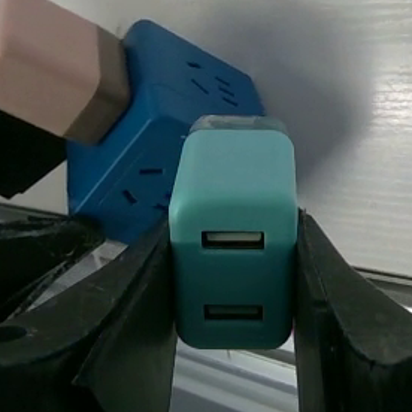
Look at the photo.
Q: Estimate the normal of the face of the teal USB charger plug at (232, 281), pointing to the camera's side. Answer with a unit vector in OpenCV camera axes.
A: (-0.08, 0.46, -0.88)
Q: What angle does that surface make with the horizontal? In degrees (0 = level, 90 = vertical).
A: 35°
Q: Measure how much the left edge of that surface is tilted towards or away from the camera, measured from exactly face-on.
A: away from the camera by 3°
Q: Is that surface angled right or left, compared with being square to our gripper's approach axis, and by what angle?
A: right by 1°
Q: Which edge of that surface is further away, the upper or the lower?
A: the lower edge
